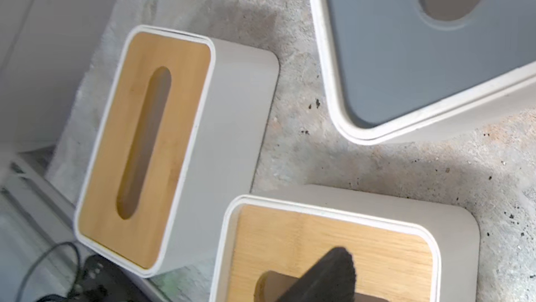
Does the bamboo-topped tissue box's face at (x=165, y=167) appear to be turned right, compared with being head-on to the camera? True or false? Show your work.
Normal (right, down, forward): [-0.78, 0.00, -0.63]
Result: False

